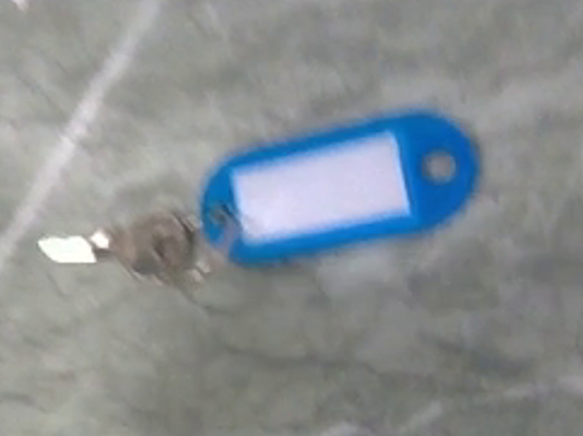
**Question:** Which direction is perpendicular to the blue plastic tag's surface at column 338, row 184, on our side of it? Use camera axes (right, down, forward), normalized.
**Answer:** (-0.21, -0.22, -0.95)

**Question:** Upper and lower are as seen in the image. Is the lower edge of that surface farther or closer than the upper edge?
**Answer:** closer

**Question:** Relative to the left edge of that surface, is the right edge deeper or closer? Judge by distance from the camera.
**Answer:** closer

